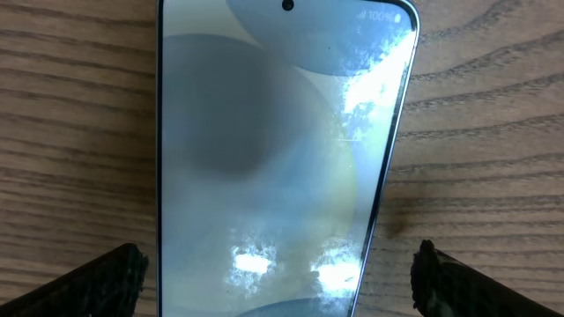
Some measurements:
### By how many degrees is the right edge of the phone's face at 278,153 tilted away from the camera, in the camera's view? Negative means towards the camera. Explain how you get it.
Normal (right, down, forward): (-0.04, 0.28, -0.96)
Result: -3

